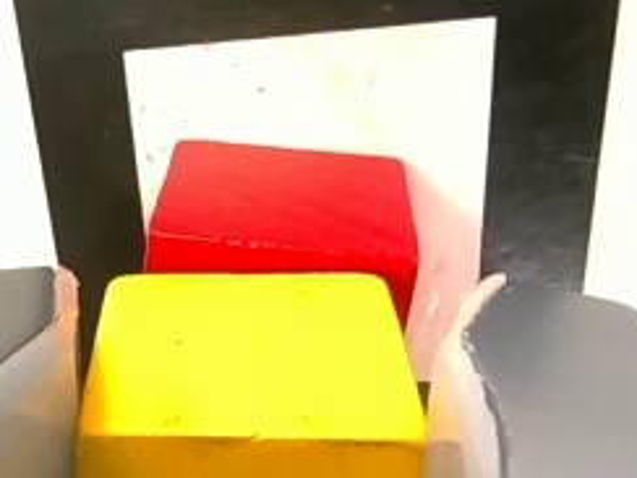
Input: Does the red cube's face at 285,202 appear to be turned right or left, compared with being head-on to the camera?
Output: right
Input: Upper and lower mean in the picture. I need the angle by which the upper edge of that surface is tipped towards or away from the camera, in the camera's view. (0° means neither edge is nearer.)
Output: 66° away from the camera
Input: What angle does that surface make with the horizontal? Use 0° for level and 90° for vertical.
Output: 90°
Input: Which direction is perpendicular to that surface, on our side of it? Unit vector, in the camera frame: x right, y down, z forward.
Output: (0.13, -0.89, -0.43)
